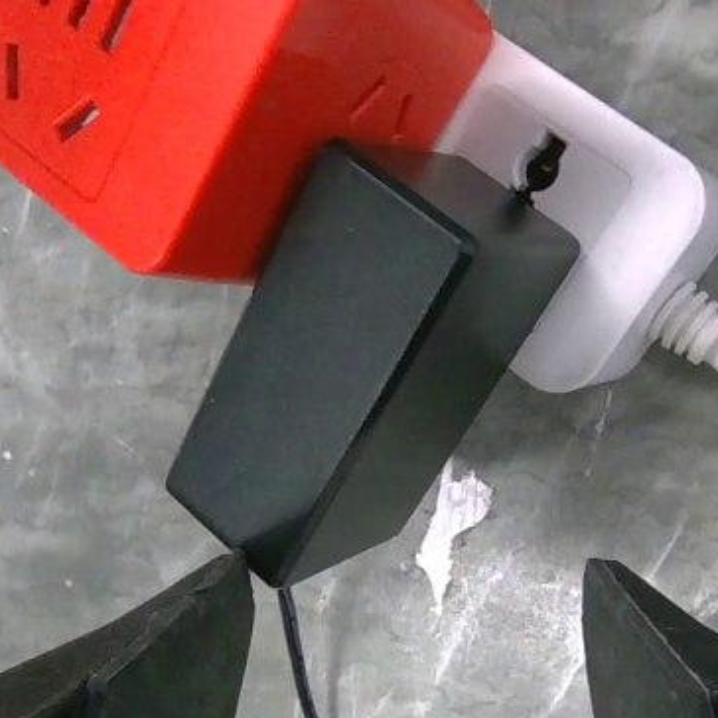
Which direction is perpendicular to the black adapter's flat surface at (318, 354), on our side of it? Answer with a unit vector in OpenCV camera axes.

x=-0.50, y=0.06, z=-0.86

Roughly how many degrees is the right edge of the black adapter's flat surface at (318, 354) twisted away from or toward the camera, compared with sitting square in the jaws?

toward by 24°

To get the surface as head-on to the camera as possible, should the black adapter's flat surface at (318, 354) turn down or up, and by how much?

turn it up by 4°

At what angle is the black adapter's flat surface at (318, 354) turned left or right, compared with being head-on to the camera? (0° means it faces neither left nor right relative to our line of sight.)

left by 33°

